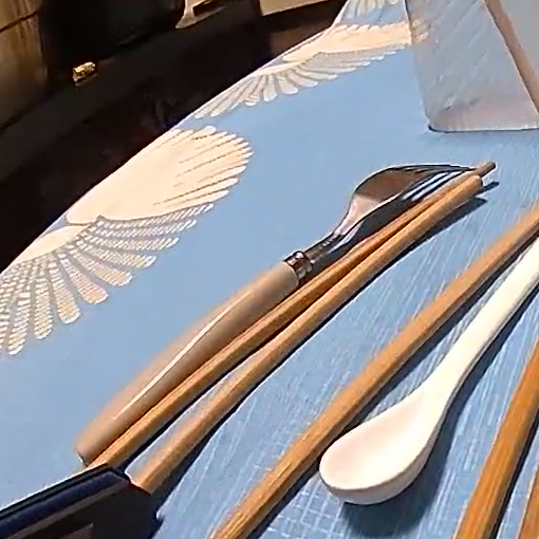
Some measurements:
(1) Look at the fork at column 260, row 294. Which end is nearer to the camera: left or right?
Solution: The left end
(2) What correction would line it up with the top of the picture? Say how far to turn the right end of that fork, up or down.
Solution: Turn it 39° down
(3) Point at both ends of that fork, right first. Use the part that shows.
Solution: column 459, row 152 and column 80, row 457
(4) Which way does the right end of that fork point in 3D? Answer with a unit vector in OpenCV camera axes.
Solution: x=0.75, y=-0.54, z=0.38
